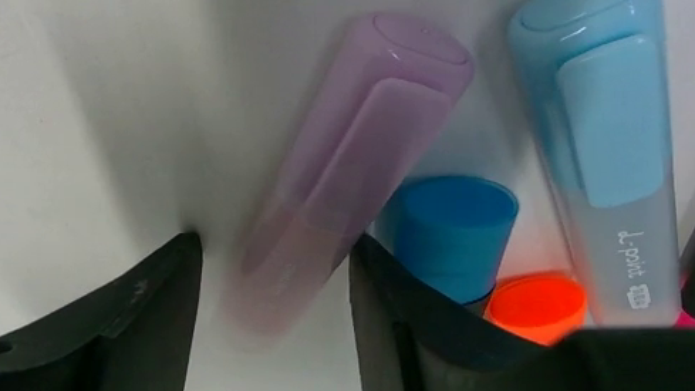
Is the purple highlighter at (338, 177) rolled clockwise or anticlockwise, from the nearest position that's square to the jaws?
clockwise
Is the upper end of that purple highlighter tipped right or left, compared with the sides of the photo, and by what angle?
31° right
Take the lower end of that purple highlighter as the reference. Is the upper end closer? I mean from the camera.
yes
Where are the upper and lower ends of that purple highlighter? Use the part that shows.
(431, 23) and (248, 327)
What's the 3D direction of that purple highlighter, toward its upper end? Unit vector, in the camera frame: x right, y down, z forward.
[0.42, -0.66, -0.63]
